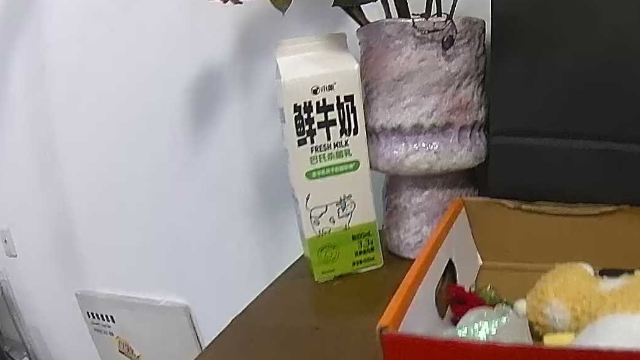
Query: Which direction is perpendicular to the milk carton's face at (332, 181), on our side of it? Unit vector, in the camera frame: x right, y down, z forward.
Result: (0.17, 0.18, -0.97)
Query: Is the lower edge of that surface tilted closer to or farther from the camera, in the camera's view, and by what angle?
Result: Farther by 11°.
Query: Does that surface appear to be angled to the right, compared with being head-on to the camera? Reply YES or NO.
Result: YES
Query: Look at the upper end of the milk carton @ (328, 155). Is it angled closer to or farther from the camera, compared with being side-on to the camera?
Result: Closer.
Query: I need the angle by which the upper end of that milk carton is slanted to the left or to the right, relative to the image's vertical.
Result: Left by 8°.
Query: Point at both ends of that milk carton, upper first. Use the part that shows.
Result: (314, 35) and (348, 275)
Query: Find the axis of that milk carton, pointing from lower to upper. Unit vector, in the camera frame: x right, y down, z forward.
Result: (-0.17, -0.97, -0.18)
